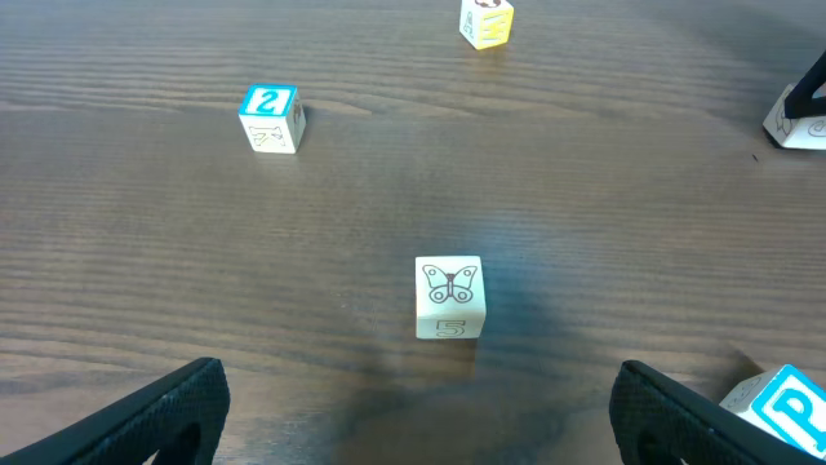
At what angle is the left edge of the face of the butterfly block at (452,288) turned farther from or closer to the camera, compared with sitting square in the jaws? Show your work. Normal (right, down, forward): [-0.02, -0.52, -0.85]
Line between the fingertips: [1.00, 0.01, -0.01]
Result: 1° farther
